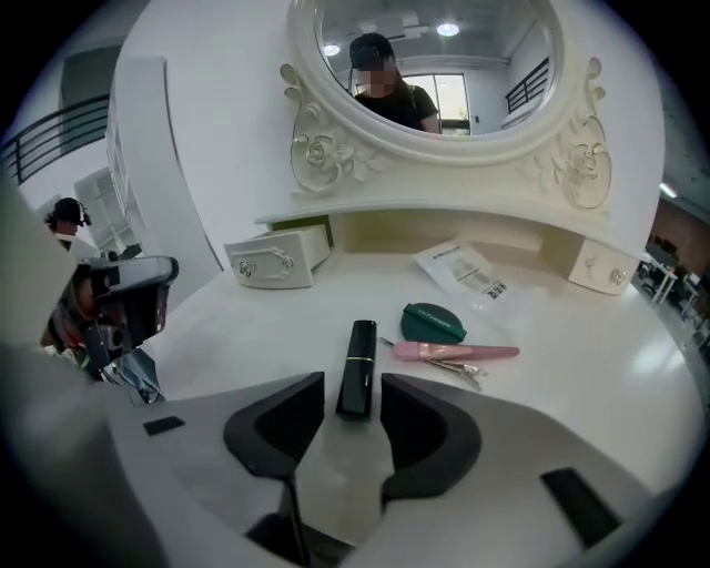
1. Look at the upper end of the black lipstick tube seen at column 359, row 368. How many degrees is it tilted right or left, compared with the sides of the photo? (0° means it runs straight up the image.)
7° right
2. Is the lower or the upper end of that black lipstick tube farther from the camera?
upper
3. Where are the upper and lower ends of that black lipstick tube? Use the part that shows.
column 365, row 319 and column 352, row 420
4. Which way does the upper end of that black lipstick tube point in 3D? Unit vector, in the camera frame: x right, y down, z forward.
x=0.13, y=-0.59, z=0.79
